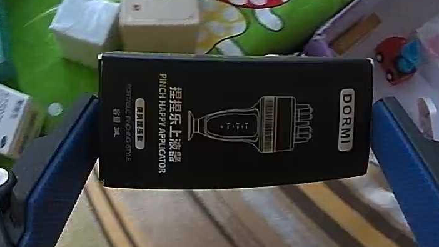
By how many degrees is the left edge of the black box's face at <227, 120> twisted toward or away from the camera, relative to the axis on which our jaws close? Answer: 10 degrees toward the camera
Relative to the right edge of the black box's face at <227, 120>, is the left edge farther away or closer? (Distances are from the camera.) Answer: closer
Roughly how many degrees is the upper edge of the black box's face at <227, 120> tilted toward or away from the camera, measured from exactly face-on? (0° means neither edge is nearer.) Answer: 8 degrees toward the camera
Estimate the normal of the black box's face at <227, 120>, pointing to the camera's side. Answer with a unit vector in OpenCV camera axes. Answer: [0.14, 0.14, -0.98]
